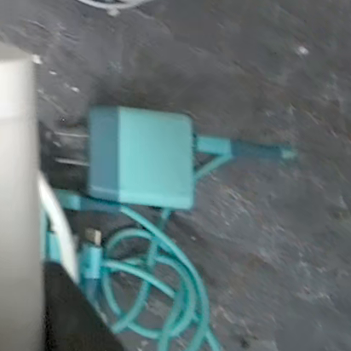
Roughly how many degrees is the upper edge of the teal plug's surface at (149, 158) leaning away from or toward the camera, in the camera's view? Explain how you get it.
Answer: Normal (right, down, forward): (0.26, 0.06, -0.96)
Result: 2 degrees toward.
